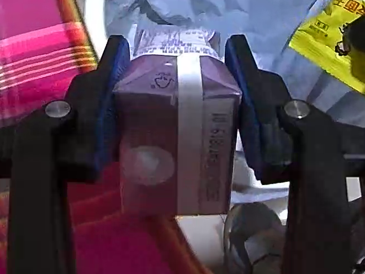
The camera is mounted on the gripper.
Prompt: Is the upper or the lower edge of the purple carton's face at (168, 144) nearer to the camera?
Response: The upper edge.

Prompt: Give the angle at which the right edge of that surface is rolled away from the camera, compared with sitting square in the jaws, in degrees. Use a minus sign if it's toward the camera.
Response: -4

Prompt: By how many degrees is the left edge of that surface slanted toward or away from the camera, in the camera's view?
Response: Away from the camera by 6 degrees.

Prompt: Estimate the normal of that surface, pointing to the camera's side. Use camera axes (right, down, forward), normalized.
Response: [-0.04, 0.53, -0.85]

